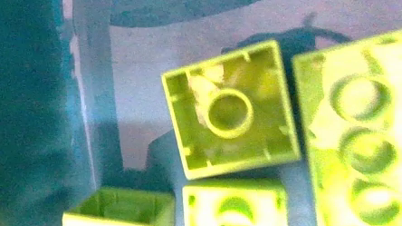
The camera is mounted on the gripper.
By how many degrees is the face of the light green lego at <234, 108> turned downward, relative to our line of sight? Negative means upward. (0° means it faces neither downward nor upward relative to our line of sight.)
4

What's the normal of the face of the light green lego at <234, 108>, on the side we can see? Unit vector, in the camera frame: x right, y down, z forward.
(-0.18, 0.08, -0.98)

